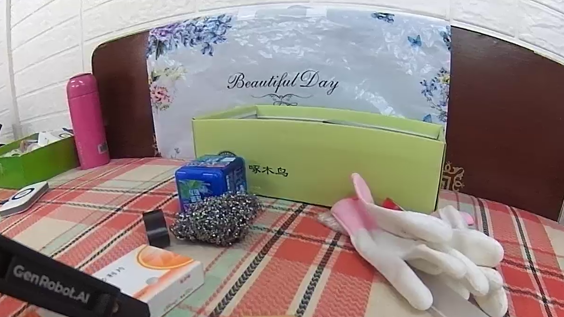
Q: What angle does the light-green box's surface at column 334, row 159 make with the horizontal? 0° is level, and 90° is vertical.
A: 88 degrees.
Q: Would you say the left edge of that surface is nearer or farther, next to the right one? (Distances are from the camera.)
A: Farther.
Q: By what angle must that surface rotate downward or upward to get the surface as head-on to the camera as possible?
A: Turn it 15 degrees up.
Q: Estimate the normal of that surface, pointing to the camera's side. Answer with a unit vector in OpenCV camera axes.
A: (-0.41, 0.26, -0.87)
